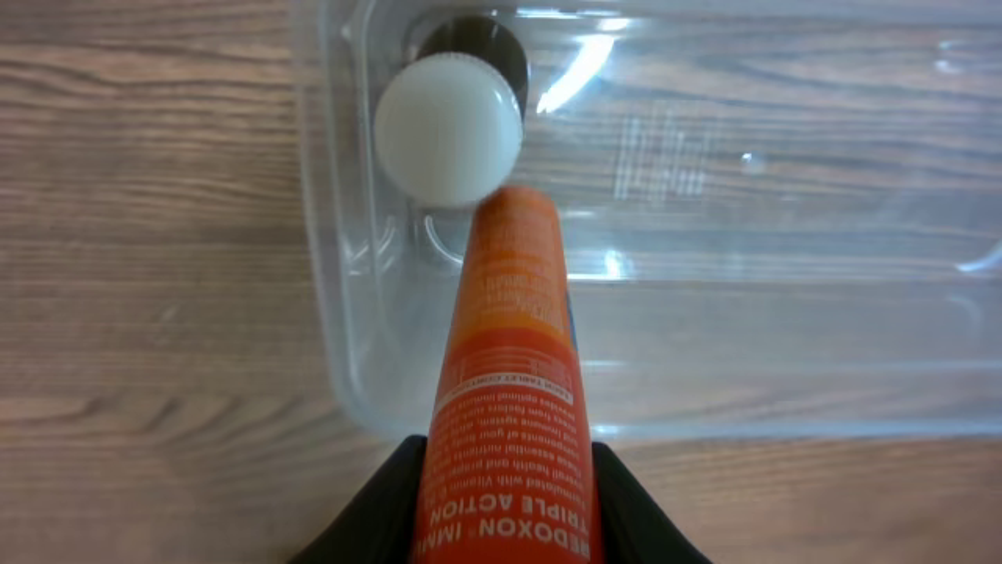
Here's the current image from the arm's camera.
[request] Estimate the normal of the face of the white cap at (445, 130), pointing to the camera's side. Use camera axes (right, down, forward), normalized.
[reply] [-0.01, 0.44, -0.90]
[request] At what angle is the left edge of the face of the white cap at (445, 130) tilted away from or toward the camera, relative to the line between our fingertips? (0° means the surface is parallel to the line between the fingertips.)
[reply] 0°
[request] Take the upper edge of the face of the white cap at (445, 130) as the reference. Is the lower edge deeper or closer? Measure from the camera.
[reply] deeper
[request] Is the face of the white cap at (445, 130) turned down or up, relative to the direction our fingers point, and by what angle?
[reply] 0°
